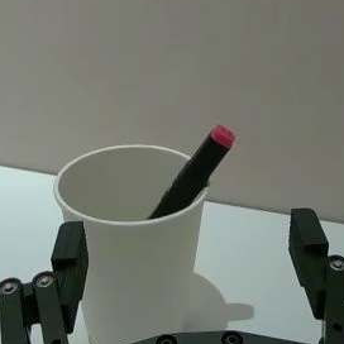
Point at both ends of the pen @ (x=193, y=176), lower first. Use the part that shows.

(x=156, y=223) and (x=229, y=129)

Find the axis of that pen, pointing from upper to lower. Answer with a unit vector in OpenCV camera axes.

[-0.54, 0.71, 0.46]

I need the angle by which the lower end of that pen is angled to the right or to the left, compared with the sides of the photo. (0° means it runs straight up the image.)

left by 38°

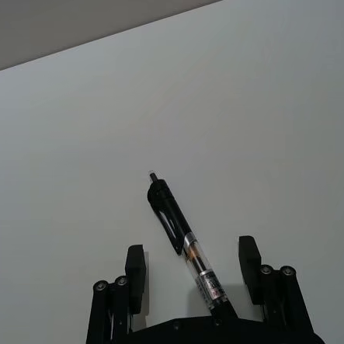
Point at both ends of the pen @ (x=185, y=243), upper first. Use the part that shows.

(x=146, y=173) and (x=230, y=321)

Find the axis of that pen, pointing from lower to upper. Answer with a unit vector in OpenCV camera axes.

[-0.48, -0.78, 0.40]

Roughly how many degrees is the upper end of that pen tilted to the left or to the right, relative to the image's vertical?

left by 30°

